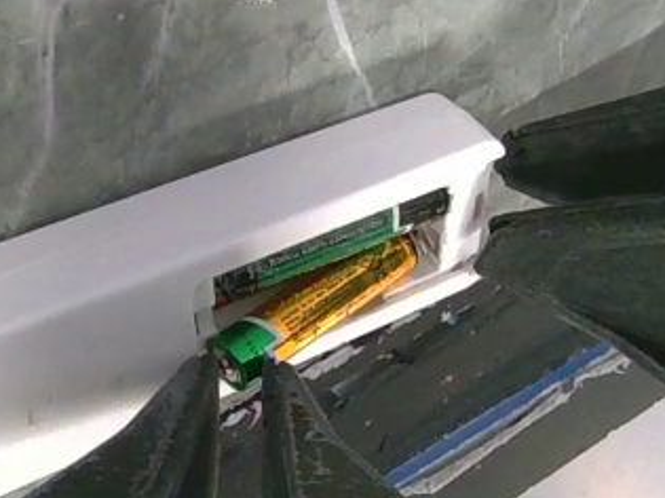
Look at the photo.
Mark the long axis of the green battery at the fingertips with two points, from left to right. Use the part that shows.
(x=213, y=294) and (x=450, y=198)
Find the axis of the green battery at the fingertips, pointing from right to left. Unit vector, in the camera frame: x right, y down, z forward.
[-0.86, 0.35, -0.37]
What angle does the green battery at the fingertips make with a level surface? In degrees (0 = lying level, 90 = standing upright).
1°.
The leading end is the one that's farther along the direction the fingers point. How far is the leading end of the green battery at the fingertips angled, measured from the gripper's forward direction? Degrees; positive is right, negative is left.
61
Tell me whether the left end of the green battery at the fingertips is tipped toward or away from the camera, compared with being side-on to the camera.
Toward.
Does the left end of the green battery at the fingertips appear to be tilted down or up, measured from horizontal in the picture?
Down.
